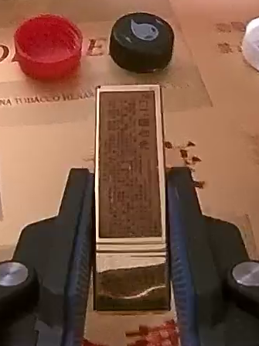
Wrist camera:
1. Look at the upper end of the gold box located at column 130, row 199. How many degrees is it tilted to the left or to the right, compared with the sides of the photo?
2° to the left
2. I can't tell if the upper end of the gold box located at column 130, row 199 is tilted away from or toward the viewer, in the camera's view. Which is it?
away from the viewer
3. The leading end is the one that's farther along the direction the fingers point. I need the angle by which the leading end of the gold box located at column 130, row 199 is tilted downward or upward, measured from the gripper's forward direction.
44° upward
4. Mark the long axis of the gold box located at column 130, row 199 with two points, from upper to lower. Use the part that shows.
column 125, row 85 and column 135, row 313
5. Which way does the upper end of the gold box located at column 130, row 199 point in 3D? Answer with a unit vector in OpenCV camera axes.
(-0.04, -0.96, 0.29)
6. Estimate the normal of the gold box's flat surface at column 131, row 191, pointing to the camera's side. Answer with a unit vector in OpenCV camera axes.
(0.06, -0.30, -0.95)
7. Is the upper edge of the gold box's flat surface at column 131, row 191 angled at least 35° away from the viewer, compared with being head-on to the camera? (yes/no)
no
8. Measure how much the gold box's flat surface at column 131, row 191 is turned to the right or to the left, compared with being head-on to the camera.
4° to the right
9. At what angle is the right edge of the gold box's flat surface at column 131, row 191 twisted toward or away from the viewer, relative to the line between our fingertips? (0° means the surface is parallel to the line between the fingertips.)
3° away from the viewer
